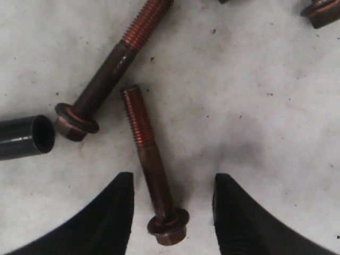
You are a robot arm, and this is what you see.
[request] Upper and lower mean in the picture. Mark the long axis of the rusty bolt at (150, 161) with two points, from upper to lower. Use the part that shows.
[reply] (129, 86) and (174, 244)
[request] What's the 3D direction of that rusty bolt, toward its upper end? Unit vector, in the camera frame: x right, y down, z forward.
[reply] x=-0.26, y=-0.95, z=-0.15
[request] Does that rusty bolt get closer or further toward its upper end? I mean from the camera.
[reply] closer
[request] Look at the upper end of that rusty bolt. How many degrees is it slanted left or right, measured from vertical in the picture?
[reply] 16 degrees left
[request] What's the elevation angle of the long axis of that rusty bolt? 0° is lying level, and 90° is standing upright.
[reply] 4 degrees
